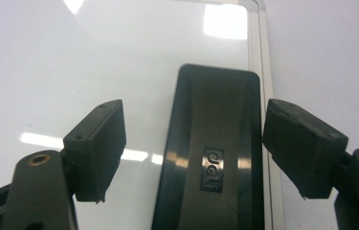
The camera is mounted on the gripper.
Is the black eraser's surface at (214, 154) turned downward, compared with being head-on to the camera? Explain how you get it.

Normal (right, down, forward): [0.00, -0.45, -0.90]
Result: no

